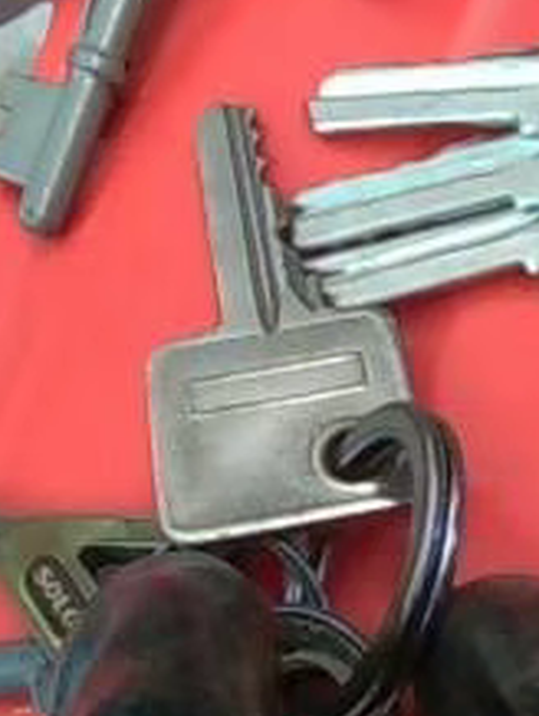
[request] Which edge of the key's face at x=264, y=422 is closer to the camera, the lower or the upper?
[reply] lower
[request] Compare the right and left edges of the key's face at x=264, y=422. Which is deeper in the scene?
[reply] left
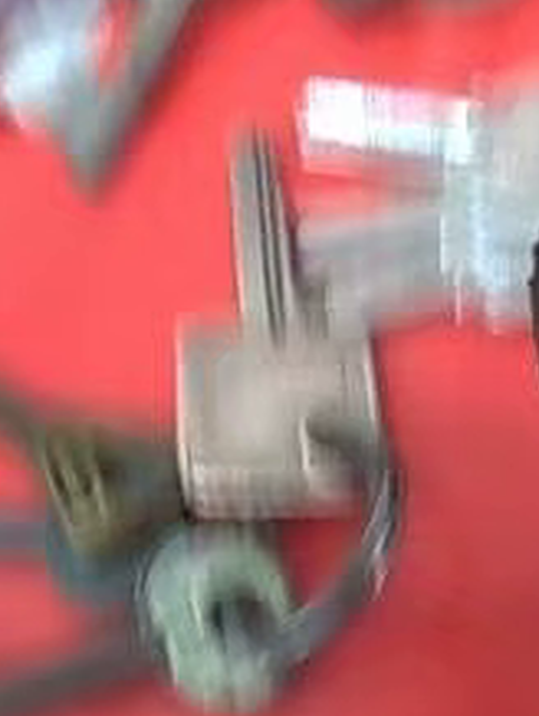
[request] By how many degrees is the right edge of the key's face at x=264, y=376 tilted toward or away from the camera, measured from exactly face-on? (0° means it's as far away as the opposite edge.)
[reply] toward by 16°
